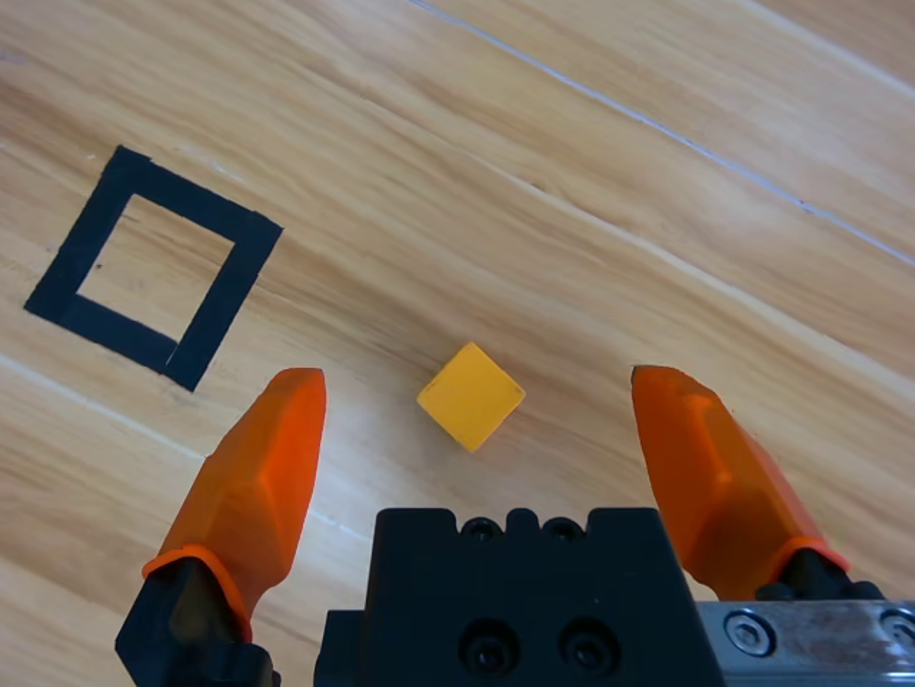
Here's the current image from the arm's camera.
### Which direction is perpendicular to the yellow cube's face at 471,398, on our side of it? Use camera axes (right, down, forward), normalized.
x=0.08, y=-0.10, z=-0.99

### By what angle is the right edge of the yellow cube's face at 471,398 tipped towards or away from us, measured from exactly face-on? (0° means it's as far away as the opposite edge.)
6° away from us.

